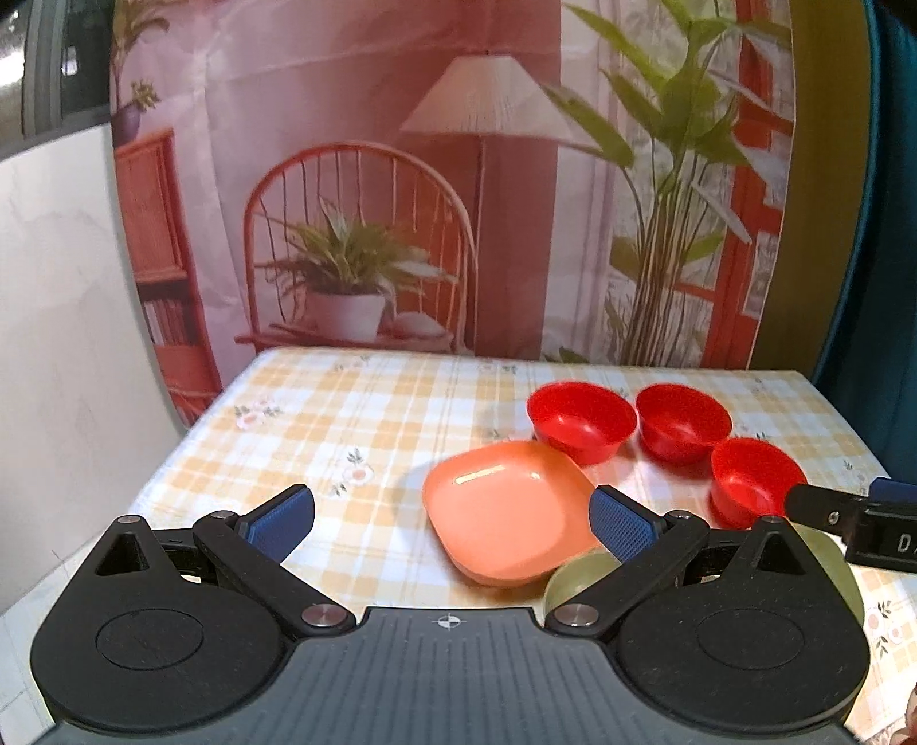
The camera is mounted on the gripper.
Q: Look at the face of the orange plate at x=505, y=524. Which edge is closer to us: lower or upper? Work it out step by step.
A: Normal (right, down, forward): x=0.04, y=-0.84, z=-0.54
Result: The lower edge.
